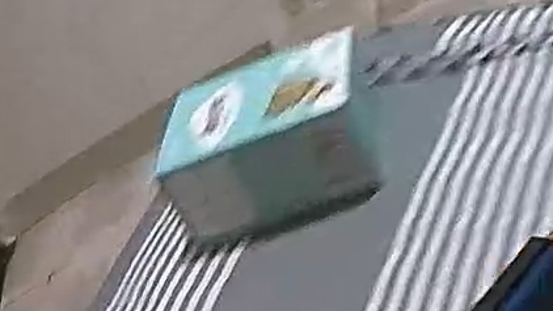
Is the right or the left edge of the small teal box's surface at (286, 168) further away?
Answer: The left edge.
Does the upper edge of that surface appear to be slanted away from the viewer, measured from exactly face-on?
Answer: No.
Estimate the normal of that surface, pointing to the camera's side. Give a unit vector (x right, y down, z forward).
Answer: [-0.14, 0.53, -0.84]
